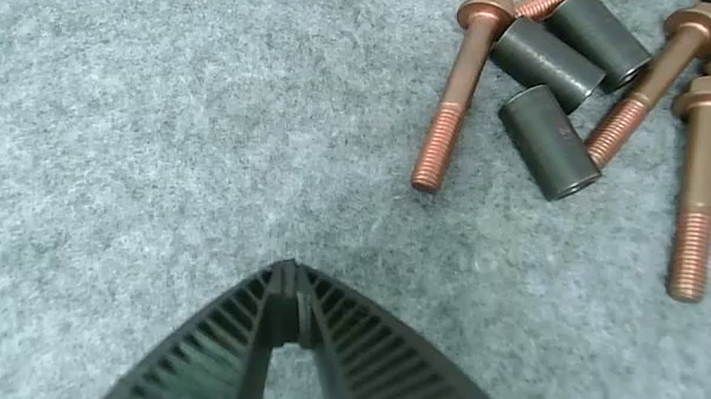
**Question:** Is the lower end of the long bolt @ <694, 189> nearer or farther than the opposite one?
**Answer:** Nearer

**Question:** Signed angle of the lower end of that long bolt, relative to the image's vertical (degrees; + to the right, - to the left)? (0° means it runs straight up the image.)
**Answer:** -3

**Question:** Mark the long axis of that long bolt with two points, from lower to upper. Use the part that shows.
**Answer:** <689, 302> and <699, 76>

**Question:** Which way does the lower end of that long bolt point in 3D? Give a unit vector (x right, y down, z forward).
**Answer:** x=-0.23, y=0.93, z=-0.29

